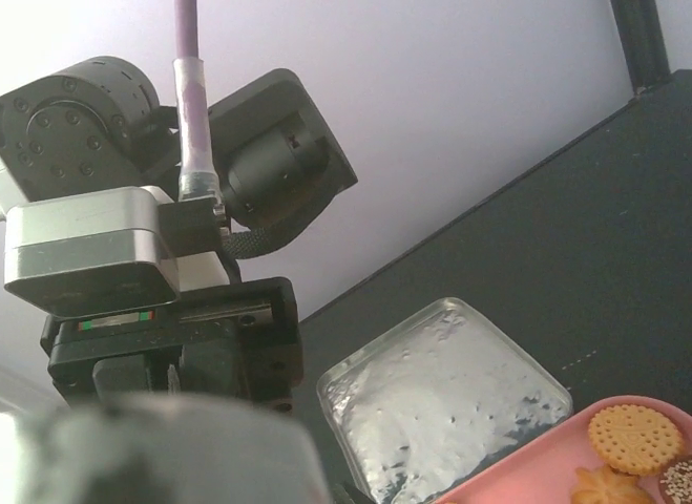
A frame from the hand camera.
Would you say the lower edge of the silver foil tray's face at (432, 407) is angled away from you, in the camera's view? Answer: No
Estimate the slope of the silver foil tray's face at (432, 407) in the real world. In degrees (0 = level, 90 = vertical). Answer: 1°
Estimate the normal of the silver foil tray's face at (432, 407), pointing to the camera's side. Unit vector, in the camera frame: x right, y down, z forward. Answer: (-0.47, -0.72, -0.51)
